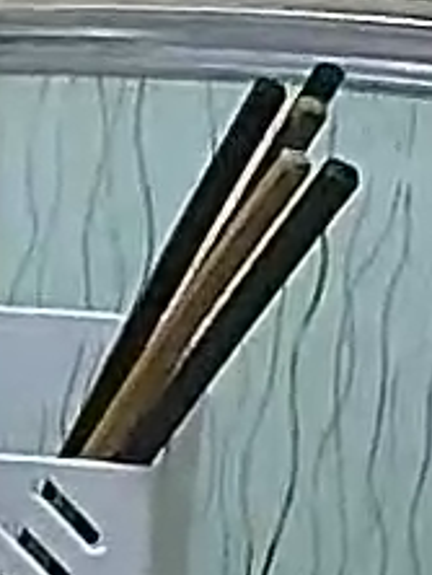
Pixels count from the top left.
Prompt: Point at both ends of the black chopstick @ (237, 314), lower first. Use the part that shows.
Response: (128, 466) and (348, 164)

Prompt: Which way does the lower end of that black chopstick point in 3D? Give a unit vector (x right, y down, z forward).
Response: x=-0.46, y=0.68, z=0.57

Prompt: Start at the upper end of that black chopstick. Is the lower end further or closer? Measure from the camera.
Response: Further.

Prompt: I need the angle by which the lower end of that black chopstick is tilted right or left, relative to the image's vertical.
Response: 36 degrees left.

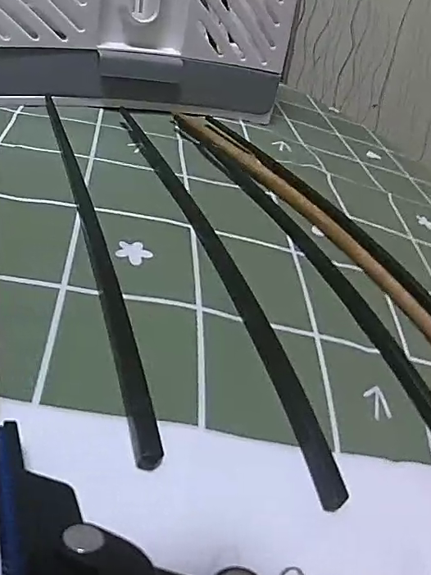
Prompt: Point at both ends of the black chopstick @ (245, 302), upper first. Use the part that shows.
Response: (121, 110) and (338, 508)

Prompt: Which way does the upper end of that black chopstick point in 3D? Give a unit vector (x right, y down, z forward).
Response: x=-0.37, y=-0.67, z=0.64

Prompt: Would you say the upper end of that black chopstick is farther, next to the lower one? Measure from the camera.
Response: Yes.

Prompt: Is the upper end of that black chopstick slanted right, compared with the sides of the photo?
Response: No.

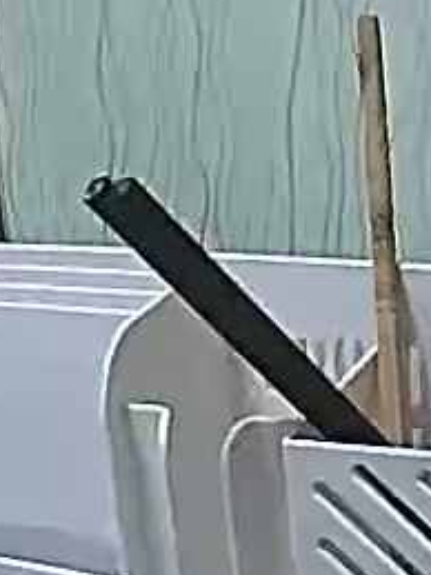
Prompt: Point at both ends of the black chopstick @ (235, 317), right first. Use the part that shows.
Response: (374, 456) and (95, 179)

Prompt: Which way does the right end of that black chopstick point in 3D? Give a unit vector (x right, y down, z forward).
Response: x=0.65, y=0.65, z=0.40

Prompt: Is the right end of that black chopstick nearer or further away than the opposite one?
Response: Further away.

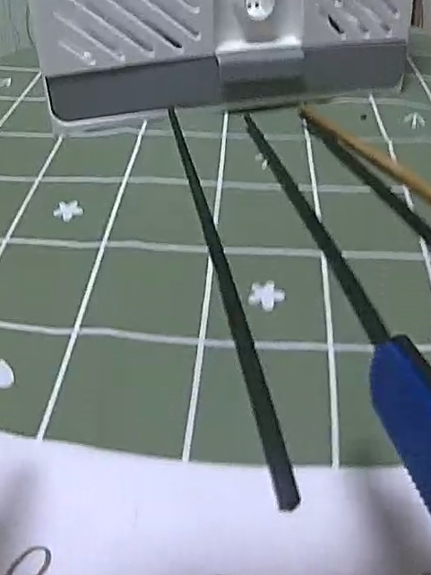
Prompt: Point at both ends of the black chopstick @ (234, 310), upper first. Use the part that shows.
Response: (170, 109) and (291, 510)

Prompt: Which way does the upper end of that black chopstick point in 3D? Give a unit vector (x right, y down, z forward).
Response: x=-0.21, y=-0.72, z=0.66

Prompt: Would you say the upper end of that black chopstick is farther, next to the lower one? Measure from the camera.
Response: Yes.

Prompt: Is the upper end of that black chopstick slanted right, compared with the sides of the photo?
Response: No.

